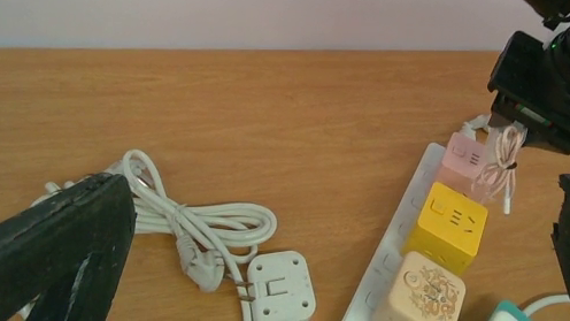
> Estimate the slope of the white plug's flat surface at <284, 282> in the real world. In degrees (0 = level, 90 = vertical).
3°
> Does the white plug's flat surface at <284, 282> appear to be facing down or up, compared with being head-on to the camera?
up
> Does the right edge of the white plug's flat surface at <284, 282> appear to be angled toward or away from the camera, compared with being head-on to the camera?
away from the camera
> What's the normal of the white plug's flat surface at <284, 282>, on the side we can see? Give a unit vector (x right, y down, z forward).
[0.17, -0.63, -0.76]
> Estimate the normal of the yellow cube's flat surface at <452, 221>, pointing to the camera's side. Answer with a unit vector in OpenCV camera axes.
[0.12, -0.59, -0.80]
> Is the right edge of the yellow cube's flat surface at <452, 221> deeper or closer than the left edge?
deeper
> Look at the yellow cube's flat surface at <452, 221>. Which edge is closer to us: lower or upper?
the lower edge
